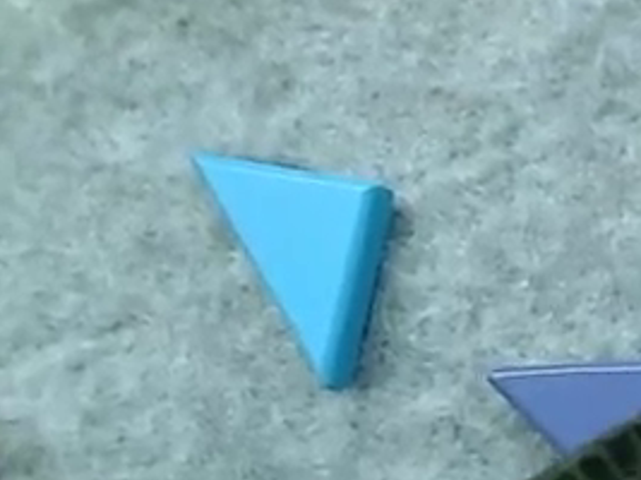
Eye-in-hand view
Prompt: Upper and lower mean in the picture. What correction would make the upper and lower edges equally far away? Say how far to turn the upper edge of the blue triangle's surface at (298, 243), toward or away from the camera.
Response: turn it toward the camera by 10°

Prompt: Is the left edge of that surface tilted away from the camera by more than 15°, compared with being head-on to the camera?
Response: yes

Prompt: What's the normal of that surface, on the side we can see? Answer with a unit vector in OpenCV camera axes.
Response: x=-0.50, y=-0.15, z=-0.85

